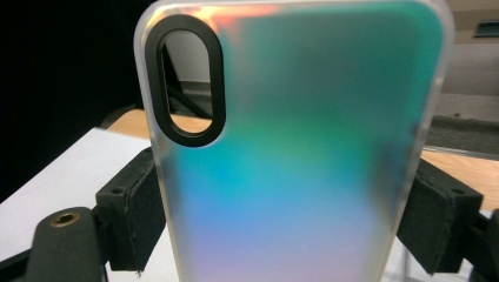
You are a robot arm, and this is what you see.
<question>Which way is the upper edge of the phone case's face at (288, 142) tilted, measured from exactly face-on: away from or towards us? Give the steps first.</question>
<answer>Normal (right, down, forward): [-0.04, 0.44, -0.90]
Result: Towards</answer>
